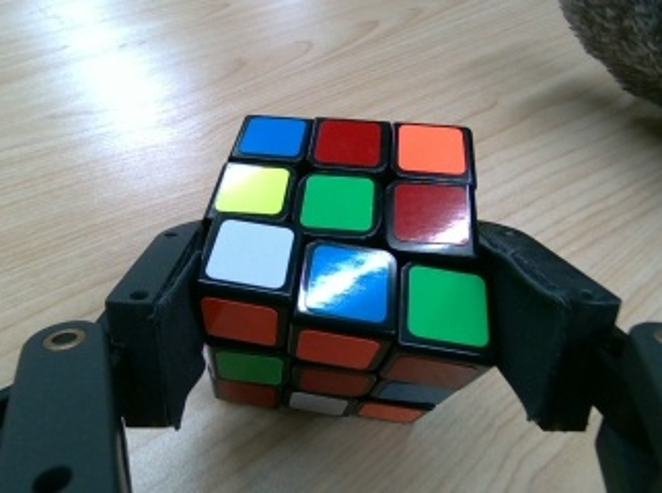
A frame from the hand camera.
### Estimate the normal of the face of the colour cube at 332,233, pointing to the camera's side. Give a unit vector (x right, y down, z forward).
x=0.07, y=-0.53, z=-0.84

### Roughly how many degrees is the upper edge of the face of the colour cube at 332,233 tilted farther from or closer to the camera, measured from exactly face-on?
farther by 34 degrees

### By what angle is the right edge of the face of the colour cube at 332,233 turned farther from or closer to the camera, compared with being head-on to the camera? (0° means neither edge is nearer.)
farther by 5 degrees

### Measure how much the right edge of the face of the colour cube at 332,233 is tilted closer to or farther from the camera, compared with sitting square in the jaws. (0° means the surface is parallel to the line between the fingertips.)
0 degrees

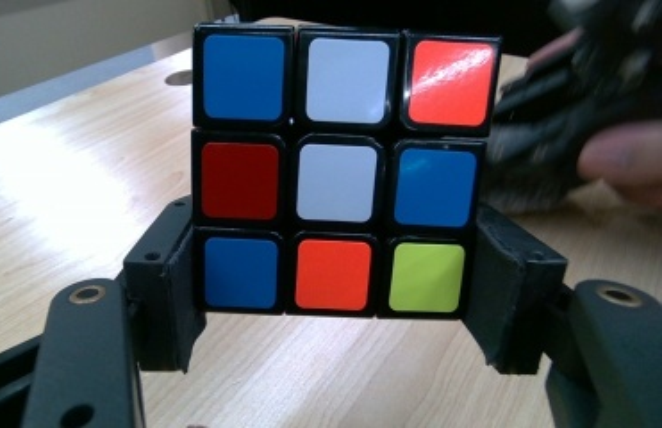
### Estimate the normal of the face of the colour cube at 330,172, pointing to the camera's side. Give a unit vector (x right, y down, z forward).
x=0.09, y=0.19, z=-0.98

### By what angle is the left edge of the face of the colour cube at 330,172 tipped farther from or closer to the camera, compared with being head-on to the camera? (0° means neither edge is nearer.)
closer by 5 degrees

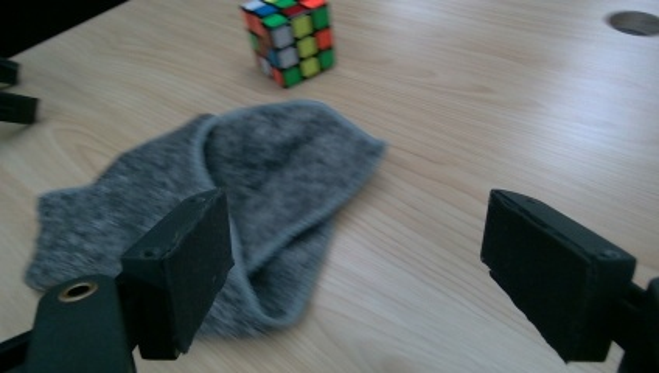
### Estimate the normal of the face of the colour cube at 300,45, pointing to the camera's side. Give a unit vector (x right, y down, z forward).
x=0.56, y=0.58, z=-0.60

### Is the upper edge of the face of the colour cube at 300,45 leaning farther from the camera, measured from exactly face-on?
no

